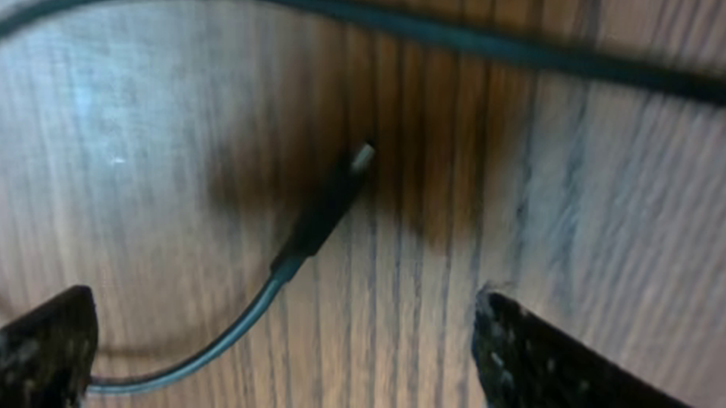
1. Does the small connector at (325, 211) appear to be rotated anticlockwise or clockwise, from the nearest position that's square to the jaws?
clockwise
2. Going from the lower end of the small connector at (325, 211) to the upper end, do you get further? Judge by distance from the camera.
no
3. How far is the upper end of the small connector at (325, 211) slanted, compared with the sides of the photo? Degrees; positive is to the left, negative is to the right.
-35
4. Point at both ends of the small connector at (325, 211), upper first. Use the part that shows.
(370, 145) and (278, 278)
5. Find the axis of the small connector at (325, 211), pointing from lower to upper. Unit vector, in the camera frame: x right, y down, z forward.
[0.54, -0.74, -0.40]
